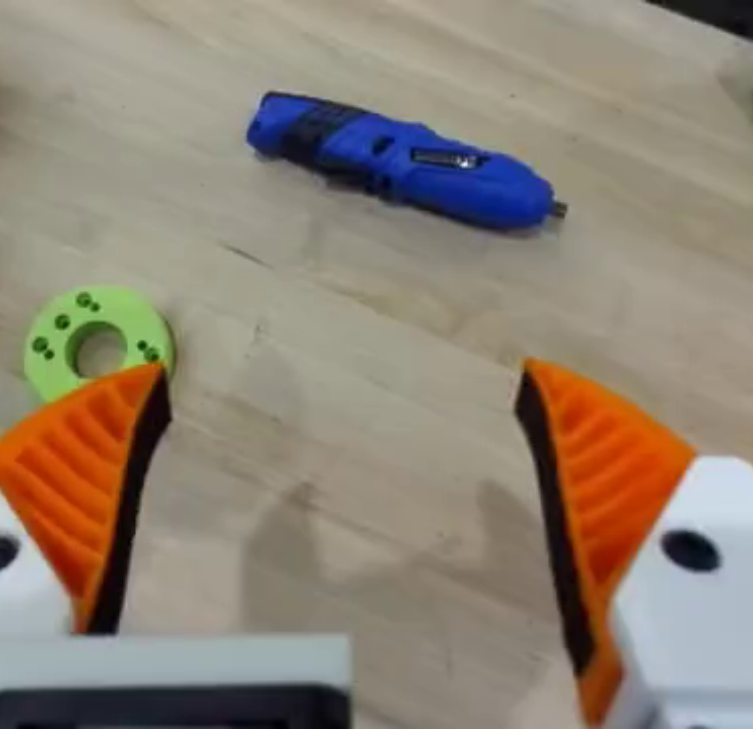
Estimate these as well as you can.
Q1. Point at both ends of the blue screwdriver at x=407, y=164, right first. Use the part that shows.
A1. x=565, y=215 and x=252, y=113

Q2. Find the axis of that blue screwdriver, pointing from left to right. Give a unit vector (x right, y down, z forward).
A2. (0.94, 0.34, -0.05)

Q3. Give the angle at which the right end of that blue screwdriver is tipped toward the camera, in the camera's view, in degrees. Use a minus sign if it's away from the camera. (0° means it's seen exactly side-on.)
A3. 6

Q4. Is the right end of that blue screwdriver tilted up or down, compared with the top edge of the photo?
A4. Down

